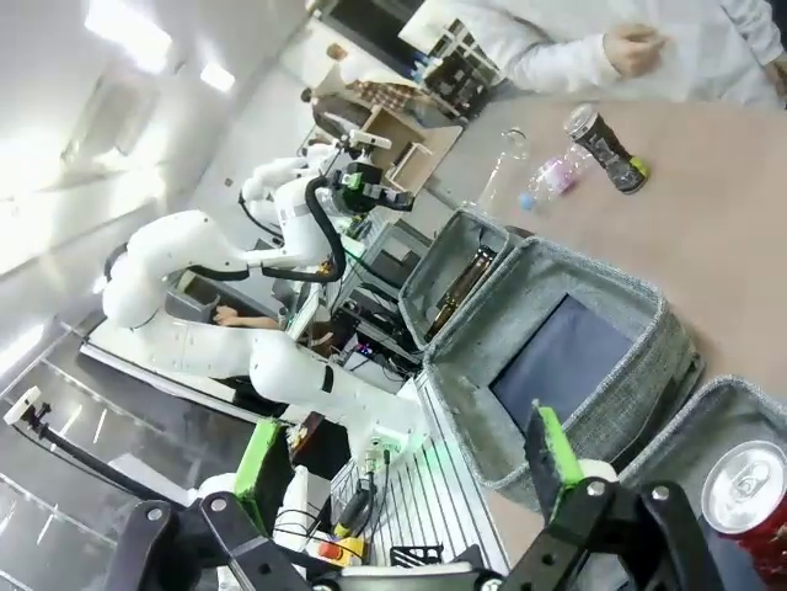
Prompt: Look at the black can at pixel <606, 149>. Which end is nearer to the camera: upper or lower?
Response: the upper end

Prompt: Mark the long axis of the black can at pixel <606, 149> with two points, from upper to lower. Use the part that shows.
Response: <572, 111> and <639, 188>

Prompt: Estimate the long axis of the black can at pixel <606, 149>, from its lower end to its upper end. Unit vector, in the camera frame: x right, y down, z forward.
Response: [-0.79, -0.50, -0.37]

